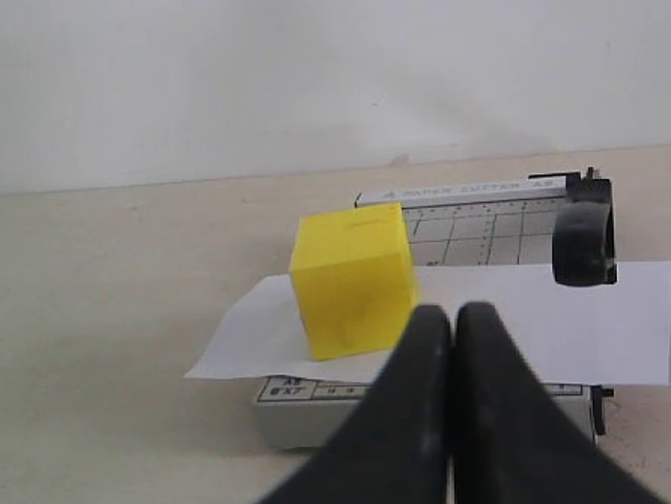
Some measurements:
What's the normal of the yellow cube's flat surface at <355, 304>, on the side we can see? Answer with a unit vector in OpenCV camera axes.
x=-0.06, y=0.53, z=-0.84
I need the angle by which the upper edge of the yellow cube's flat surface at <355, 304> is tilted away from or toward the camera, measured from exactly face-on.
toward the camera by 36°
